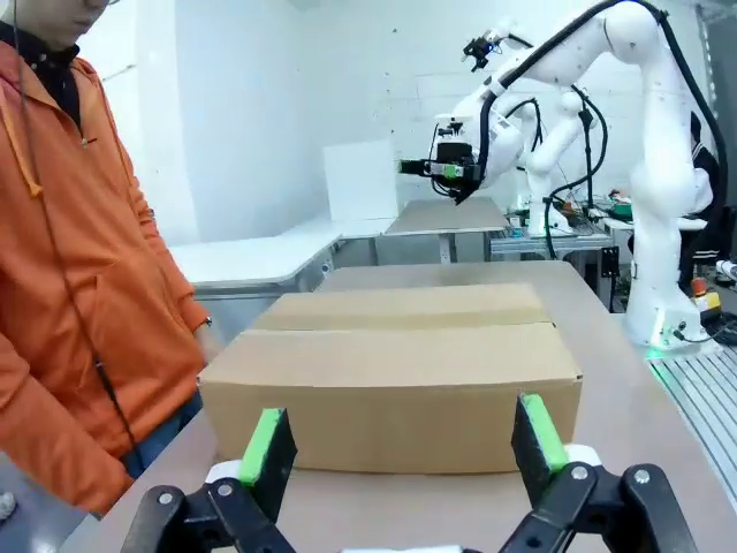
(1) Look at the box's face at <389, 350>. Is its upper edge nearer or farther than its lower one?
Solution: Farther
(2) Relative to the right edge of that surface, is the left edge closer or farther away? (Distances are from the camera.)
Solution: Farther away
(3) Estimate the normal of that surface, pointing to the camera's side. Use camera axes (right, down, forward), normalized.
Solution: x=-0.11, y=-0.95, z=-0.29
